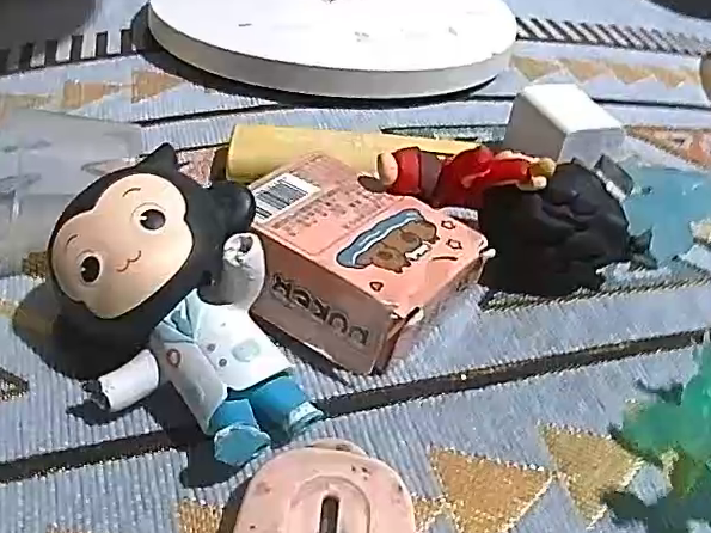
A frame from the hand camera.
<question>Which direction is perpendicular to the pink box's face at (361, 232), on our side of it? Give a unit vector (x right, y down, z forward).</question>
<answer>[0.13, -0.77, -0.63]</answer>
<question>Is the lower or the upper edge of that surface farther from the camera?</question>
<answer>upper</answer>
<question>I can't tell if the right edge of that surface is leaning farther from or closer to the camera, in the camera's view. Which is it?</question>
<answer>farther</answer>
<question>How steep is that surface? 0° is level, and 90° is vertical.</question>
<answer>1°</answer>
